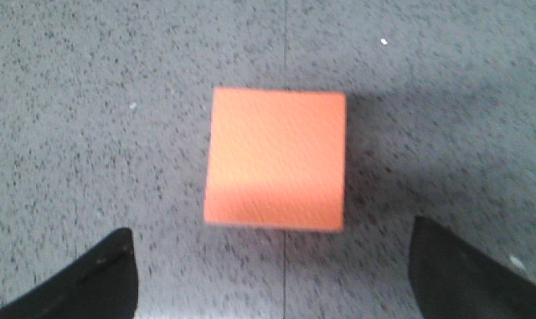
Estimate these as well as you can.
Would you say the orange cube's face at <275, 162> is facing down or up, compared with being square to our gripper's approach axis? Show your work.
Normal (right, down, forward): [-0.06, -0.20, -0.98]
Fingers: [0.00, -0.39, 0.92]
Result: Up.
